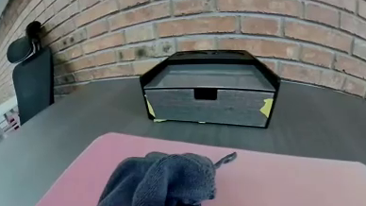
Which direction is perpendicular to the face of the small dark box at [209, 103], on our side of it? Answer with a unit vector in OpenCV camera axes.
(-0.20, 0.40, -0.90)
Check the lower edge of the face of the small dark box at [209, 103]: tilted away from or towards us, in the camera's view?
away
